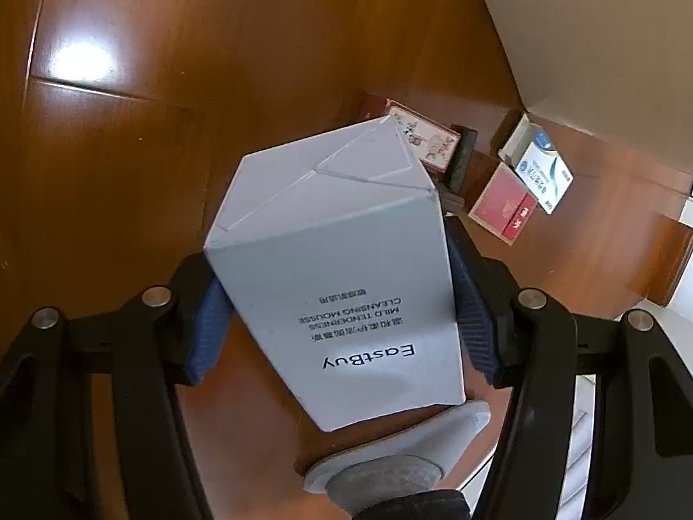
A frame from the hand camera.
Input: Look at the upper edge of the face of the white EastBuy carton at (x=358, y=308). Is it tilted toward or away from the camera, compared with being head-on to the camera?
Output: Toward
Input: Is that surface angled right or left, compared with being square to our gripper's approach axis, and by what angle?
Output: 2° right
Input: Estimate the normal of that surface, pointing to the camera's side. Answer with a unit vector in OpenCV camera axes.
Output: [0.07, 0.56, -0.83]
